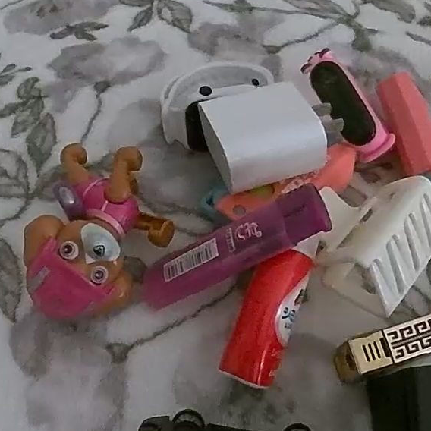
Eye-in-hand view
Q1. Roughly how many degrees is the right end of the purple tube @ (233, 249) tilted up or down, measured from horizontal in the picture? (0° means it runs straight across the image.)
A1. Up by 27°.

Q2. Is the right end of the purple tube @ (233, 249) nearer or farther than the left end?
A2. Nearer.

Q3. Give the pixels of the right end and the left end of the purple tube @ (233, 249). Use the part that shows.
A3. (324, 204) and (141, 295)

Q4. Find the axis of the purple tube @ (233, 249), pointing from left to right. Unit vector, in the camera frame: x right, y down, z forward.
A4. x=0.80, y=-0.45, z=-0.41

